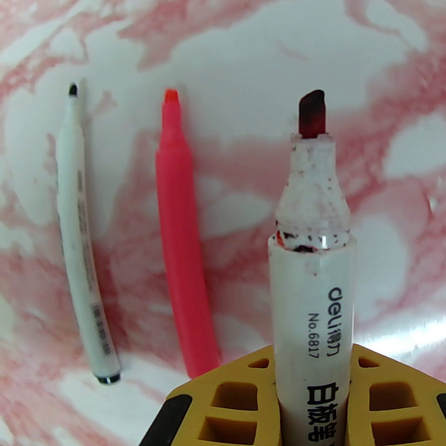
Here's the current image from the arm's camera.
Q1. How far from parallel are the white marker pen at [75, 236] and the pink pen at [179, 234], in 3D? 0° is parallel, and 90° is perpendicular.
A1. 1°

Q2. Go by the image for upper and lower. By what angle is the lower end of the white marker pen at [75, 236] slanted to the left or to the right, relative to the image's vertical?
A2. 7° right

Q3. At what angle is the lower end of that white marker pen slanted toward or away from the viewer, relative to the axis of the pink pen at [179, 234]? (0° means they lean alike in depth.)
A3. 1° toward

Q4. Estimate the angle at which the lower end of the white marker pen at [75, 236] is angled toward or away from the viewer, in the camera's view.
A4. 0°

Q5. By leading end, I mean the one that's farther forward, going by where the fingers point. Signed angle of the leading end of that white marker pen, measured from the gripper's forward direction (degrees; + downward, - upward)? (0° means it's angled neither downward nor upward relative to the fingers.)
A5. -60

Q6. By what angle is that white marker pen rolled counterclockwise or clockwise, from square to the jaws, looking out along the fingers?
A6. 9° CCW

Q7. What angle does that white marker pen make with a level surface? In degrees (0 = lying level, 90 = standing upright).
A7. 2°

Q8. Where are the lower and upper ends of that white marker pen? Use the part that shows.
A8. [110, 384] and [73, 83]

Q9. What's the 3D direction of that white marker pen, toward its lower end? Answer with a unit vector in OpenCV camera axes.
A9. [0.12, 0.99, 0.01]

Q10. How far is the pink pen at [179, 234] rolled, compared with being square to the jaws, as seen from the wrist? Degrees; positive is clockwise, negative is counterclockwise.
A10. -8

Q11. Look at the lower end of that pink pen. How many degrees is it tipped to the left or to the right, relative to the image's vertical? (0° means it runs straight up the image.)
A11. 7° right

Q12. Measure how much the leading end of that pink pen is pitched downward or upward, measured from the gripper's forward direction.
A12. 60° up

